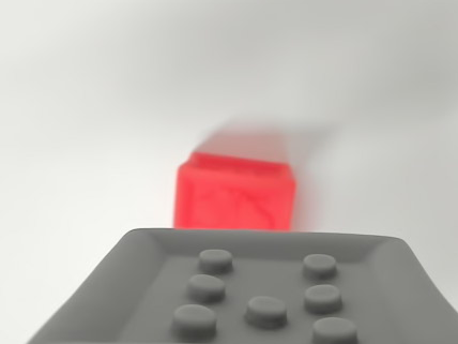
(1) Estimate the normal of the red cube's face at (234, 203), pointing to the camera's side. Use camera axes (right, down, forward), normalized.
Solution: x=-0.09, y=0.20, z=-0.98
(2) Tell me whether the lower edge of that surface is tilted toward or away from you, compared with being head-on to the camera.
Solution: Away.
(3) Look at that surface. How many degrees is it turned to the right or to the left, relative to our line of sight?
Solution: 5° left.
